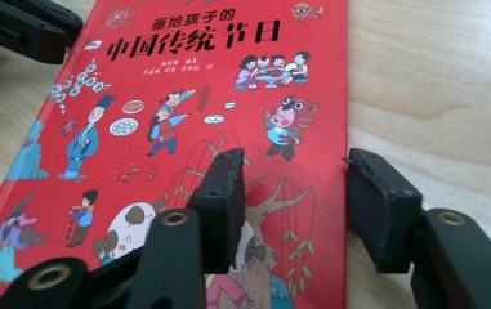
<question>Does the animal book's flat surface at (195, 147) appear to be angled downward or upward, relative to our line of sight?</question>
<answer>up</answer>
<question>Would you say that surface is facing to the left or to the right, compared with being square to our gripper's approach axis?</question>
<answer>left</answer>
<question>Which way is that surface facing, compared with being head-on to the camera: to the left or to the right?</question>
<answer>left</answer>
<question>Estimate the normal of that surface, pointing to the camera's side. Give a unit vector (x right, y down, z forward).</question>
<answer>[-0.30, -0.39, -0.87]</answer>
